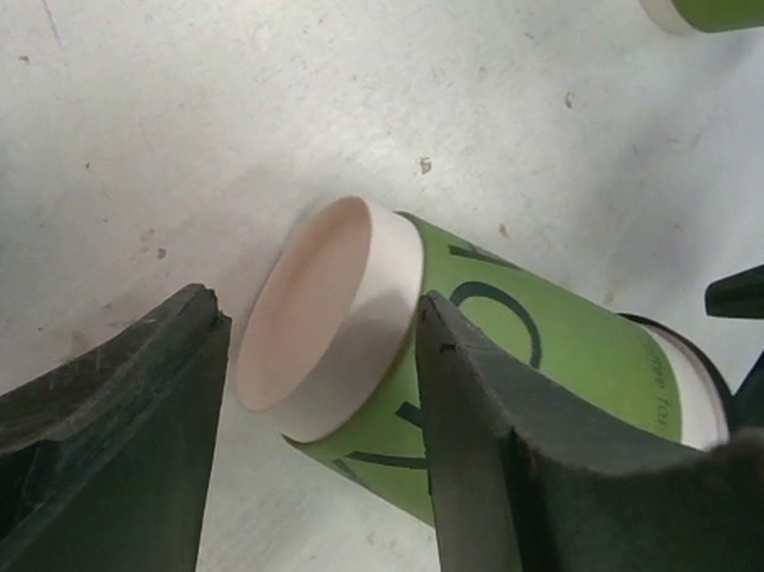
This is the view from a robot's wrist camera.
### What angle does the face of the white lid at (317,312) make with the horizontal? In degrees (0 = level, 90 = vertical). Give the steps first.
Normal (right, down, forward): (-0.74, -0.42, -0.52)
Up: (0.58, 0.07, -0.81)
Result: 88 deg.

